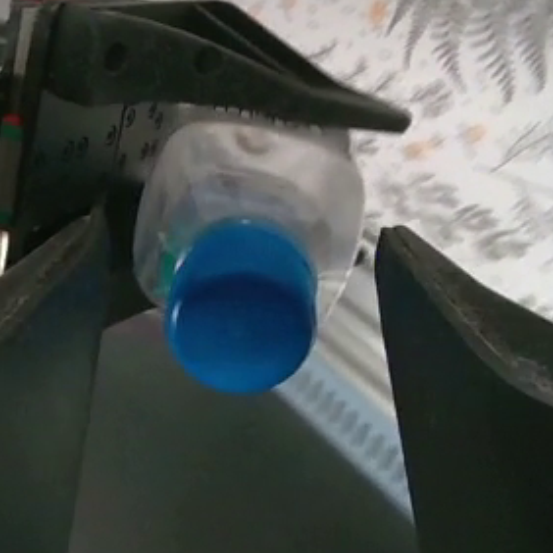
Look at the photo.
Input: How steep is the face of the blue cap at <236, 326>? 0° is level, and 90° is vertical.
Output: 43°
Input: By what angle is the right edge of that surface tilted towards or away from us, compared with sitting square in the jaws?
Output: 4° towards
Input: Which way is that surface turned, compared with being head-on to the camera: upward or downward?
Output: down
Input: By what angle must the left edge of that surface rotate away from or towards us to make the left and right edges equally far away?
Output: turn it 6° towards us
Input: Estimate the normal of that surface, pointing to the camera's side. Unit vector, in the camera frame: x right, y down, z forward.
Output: [-0.04, 0.42, -0.91]
